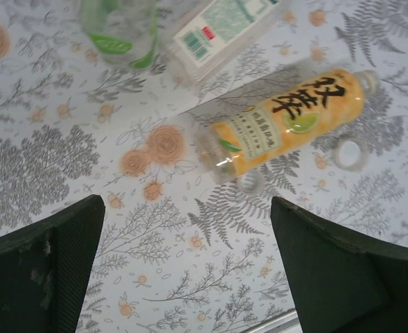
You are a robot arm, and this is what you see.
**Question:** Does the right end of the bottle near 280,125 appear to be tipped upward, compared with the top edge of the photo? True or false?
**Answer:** True.

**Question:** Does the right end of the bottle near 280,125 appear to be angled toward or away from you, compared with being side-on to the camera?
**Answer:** Away from me.

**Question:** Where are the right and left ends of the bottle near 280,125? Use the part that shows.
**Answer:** 378,78 and 202,163

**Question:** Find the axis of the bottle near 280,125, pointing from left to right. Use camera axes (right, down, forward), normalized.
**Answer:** x=0.89, y=-0.43, z=0.13

